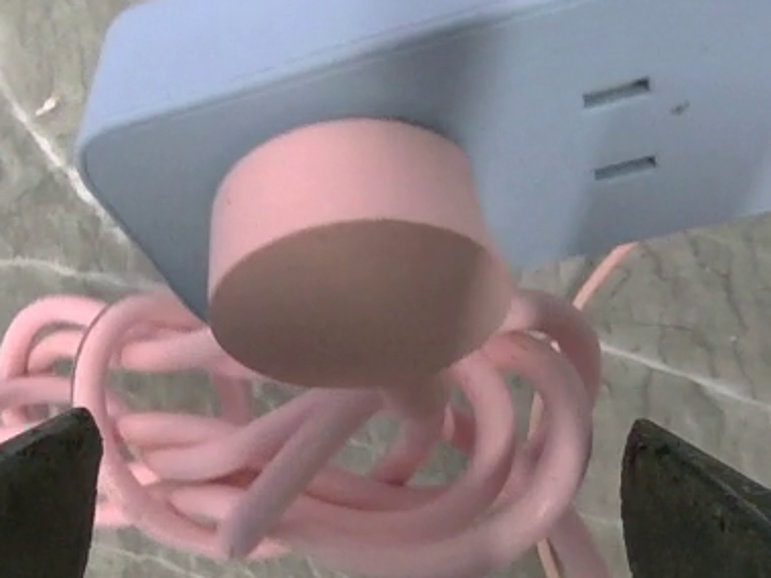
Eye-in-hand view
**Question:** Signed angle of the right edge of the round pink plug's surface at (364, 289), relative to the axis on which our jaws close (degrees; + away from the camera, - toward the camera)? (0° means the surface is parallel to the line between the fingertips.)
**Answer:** 3

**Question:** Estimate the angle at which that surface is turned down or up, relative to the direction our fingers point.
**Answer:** 4 degrees up

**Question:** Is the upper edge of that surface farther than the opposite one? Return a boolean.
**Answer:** false

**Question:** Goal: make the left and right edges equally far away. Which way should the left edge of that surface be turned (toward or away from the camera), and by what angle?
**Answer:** turn it 2 degrees away from the camera

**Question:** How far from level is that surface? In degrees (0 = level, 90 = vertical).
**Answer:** 51 degrees

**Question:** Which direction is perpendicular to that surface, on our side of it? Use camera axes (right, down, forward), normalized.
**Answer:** (0.04, 0.69, -0.72)

